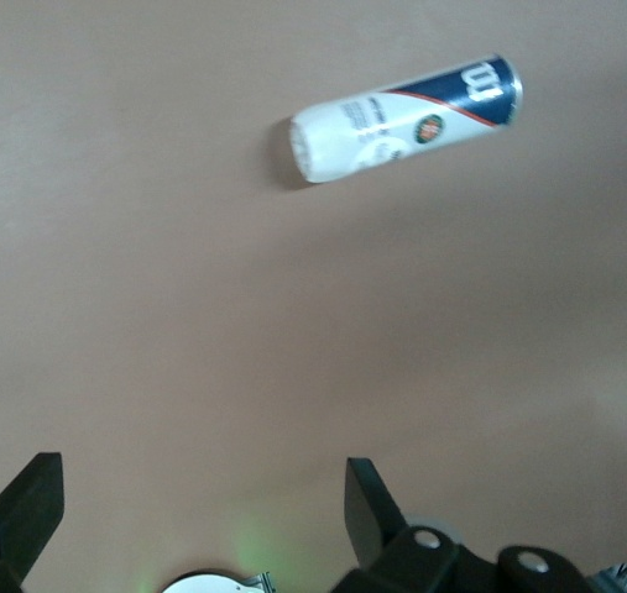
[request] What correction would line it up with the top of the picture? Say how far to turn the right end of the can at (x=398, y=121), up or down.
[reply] Turn it 16 degrees down.
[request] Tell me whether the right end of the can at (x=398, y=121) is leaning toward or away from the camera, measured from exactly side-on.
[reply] Away.
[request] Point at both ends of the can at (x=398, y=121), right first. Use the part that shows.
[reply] (x=522, y=85) and (x=293, y=152)
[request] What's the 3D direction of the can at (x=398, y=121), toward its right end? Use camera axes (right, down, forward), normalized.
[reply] (0.94, -0.29, 0.17)
